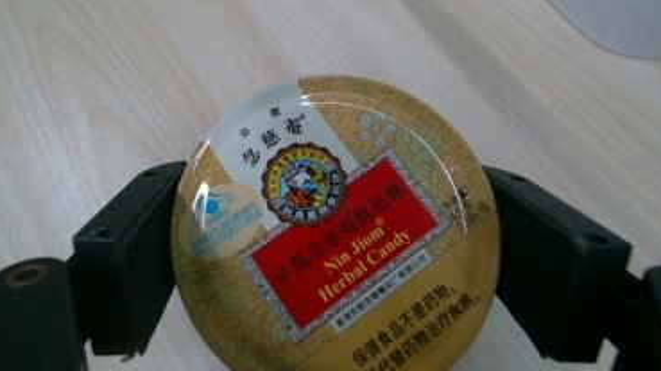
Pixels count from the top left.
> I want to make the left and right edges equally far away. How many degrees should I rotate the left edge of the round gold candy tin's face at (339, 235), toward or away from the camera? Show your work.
Normal (right, down, forward): (0.10, -0.16, -0.98)
Result: Turn it 7° away from the camera
